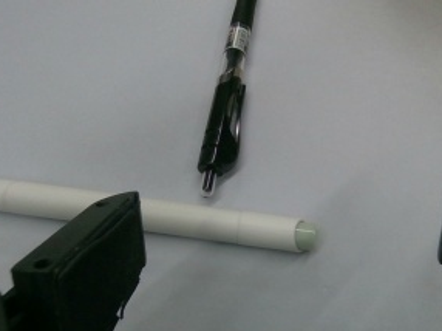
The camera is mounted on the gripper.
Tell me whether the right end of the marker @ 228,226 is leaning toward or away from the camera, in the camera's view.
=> toward
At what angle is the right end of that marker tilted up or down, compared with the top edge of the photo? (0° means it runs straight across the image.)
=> down by 7°
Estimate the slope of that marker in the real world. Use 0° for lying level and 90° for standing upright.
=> 2°
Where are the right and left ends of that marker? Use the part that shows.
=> 316,237 and 137,214
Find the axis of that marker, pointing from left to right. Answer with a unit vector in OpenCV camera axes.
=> x=0.97, y=0.11, z=-0.20
